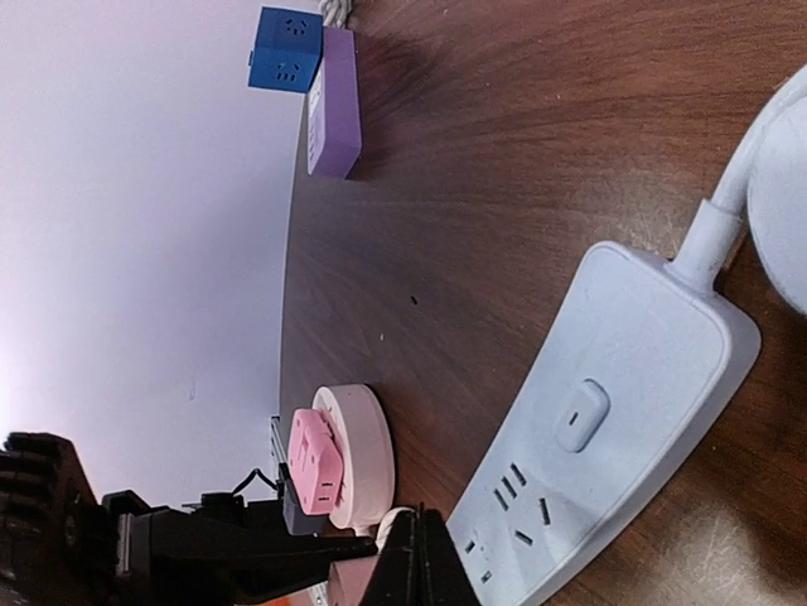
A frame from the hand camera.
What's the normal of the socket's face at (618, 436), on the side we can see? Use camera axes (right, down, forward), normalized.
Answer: [-0.90, -0.03, -0.43]
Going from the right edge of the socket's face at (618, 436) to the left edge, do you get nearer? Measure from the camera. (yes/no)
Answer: no
